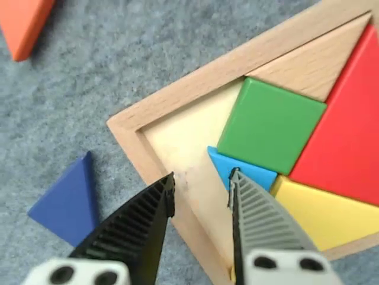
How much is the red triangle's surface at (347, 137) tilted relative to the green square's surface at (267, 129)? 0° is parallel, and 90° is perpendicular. 2°.
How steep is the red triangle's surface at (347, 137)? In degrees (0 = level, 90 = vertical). 1°.
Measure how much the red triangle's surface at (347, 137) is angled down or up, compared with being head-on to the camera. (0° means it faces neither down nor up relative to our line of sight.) Down by 25°.
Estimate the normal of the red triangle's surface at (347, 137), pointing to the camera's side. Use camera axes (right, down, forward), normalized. (-0.05, 0.40, -0.91)
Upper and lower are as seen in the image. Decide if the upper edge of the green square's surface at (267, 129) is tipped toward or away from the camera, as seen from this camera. Toward.
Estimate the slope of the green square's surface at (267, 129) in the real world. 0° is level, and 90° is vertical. 2°.
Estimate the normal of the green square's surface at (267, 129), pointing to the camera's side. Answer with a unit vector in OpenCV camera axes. (-0.06, 0.43, -0.90)
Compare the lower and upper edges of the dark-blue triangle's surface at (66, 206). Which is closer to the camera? Upper.
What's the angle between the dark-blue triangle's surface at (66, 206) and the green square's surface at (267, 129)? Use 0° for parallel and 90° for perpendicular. 2°.
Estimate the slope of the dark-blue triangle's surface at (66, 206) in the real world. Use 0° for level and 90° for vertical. 1°.
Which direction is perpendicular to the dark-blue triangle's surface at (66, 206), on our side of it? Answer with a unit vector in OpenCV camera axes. (-0.03, 0.42, -0.91)
